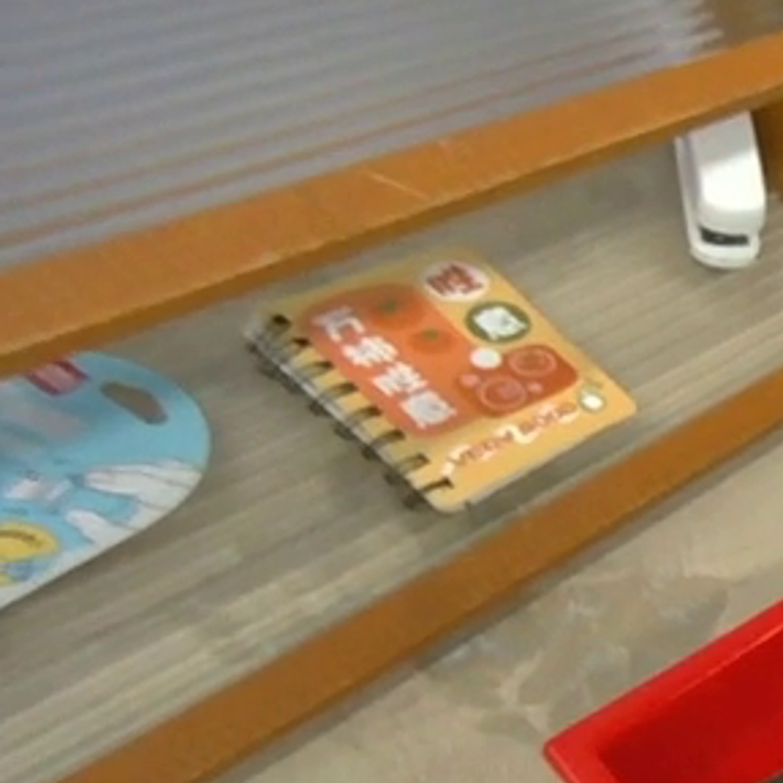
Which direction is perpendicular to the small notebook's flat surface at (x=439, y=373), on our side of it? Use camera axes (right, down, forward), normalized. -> (-0.04, -0.66, -0.75)
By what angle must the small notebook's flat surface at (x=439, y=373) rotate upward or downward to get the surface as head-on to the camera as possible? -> turn it 42 deg down
